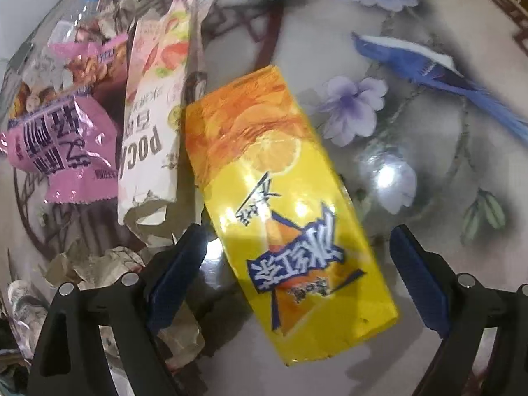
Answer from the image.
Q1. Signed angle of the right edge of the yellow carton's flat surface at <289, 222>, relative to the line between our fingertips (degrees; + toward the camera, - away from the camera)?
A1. 6

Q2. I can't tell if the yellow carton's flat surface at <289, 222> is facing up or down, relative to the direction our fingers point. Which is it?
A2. up

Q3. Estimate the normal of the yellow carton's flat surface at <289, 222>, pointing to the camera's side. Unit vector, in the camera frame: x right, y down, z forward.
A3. [-0.23, -0.06, -0.97]

